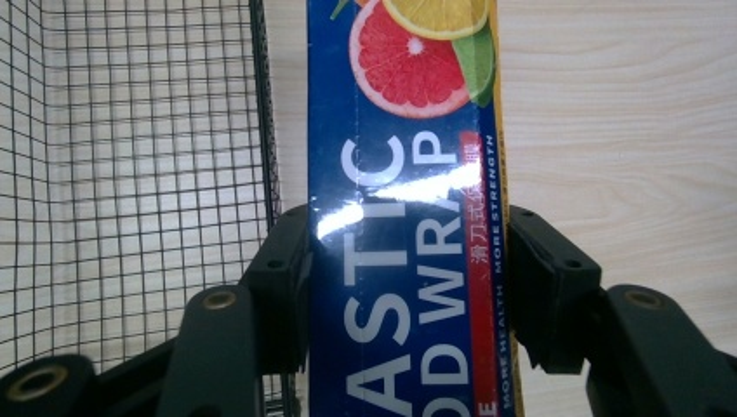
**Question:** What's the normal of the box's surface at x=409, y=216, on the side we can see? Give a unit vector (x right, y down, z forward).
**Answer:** (0.00, -0.15, -0.99)

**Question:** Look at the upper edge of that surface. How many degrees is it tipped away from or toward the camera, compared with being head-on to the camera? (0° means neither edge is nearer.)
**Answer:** away from the camera by 7 degrees

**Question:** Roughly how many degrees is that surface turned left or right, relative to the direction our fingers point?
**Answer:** 0 degrees

